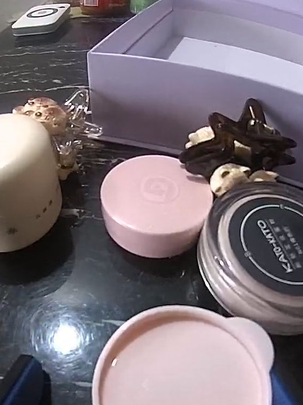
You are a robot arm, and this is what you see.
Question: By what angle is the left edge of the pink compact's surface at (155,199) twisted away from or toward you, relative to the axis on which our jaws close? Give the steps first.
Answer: Normal (right, down, forward): (0.03, -0.66, -0.75)
Line between the fingertips: (1.00, 0.01, 0.01)
Result: Toward me by 1°.

